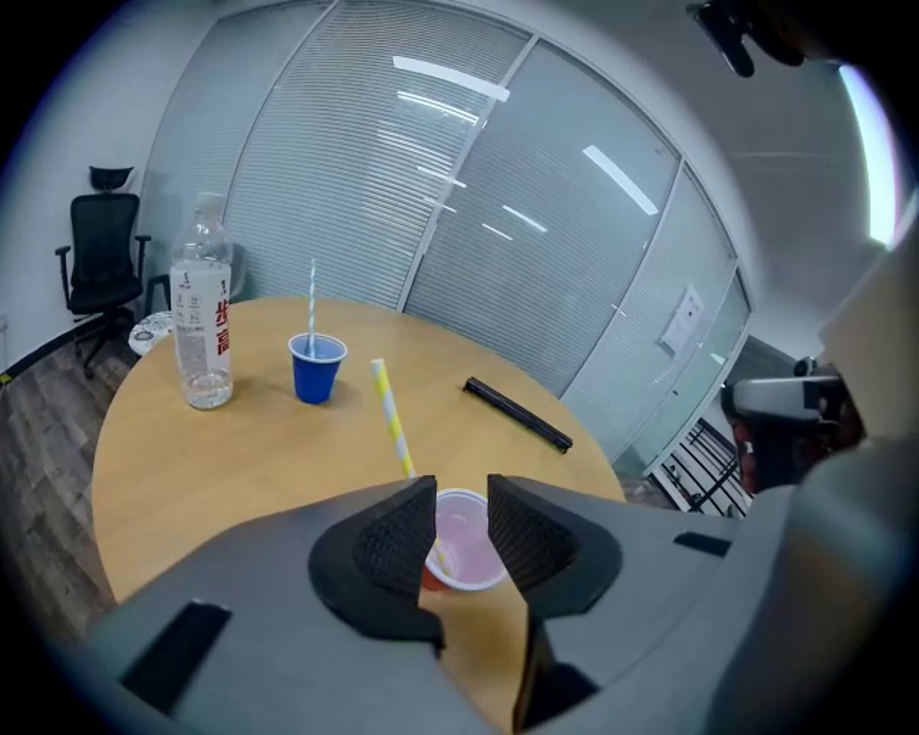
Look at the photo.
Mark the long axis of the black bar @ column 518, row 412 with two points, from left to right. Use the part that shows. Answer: column 467, row 380 and column 571, row 446
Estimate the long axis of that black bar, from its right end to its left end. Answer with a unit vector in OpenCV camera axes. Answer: [-0.82, -0.51, 0.25]
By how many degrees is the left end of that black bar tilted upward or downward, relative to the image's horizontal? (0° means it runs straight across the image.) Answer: up by 32°
